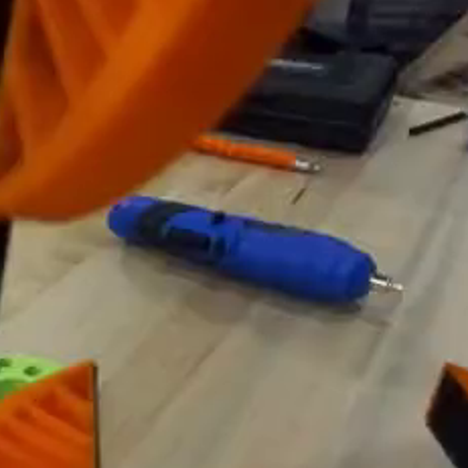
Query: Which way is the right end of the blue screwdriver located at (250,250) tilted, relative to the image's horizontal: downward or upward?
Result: Down.
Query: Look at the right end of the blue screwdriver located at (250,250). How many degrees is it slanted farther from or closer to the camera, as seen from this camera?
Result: 21 deg closer.
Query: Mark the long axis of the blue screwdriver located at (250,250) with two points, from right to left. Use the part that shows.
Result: (400,294) and (110,209)
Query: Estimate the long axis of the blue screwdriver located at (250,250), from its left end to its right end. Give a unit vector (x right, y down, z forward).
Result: x=0.89, y=0.27, z=-0.36
